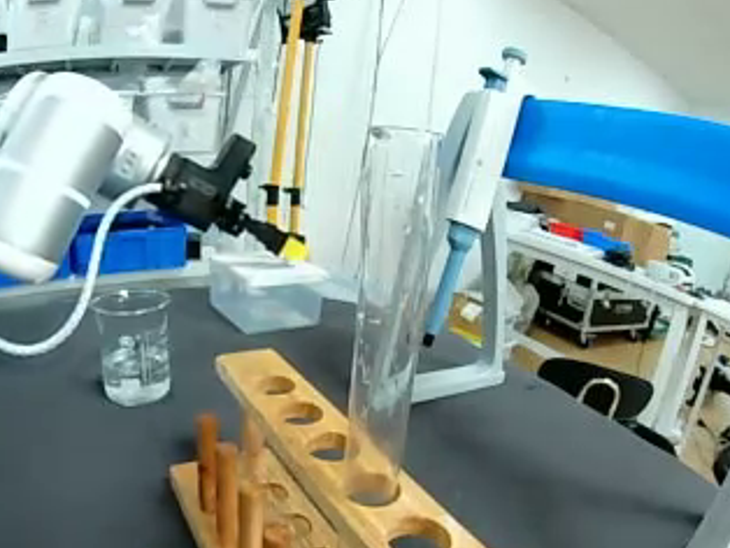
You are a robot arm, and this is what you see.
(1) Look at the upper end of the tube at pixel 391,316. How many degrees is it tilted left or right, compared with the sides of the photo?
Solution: 6° right
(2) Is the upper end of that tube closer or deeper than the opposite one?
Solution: Closer
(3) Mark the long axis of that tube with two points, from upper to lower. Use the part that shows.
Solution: 410,129 and 367,504
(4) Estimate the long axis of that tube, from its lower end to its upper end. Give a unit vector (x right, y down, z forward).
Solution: (0.08, -0.97, -0.24)
